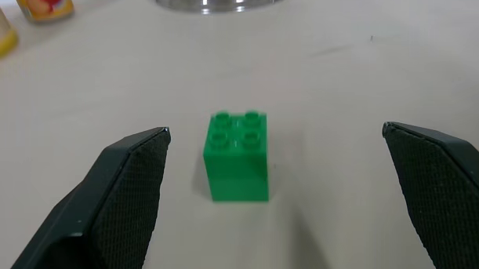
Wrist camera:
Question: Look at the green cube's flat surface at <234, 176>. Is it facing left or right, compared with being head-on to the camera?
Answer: left

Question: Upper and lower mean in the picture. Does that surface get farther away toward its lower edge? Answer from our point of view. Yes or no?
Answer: yes

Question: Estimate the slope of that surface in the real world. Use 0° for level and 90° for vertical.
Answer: 87°

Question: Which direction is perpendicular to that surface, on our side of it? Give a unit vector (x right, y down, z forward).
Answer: [-0.09, 0.60, -0.79]

